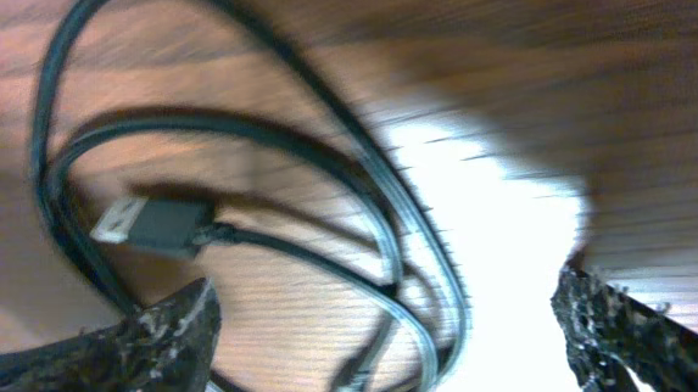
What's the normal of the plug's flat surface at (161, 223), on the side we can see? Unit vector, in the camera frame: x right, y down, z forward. [-0.32, -0.32, -0.89]
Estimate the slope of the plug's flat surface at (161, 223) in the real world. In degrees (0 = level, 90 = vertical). 51°.
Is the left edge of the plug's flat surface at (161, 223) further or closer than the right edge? Further.
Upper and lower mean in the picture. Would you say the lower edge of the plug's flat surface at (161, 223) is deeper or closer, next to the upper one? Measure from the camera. Closer.
